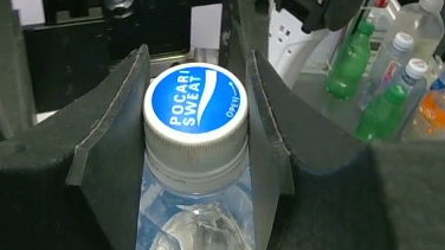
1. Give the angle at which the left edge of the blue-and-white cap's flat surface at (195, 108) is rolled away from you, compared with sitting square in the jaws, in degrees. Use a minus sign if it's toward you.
-2
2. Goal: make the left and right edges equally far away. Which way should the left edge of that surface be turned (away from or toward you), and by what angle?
0 degrees.
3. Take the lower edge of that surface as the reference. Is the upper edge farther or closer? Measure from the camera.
Farther.
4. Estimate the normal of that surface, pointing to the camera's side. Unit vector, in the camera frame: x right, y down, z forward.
(0.03, -0.58, -0.82)
